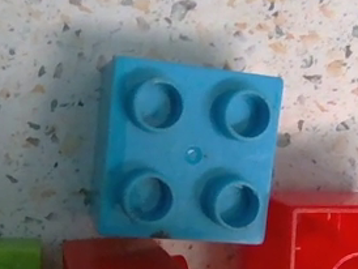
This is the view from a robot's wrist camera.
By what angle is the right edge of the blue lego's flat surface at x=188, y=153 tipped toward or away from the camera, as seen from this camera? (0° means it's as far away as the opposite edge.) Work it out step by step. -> Normal (right, down, forward): (0.22, 0.00, -0.98)
Result: Away from the camera by 14°.
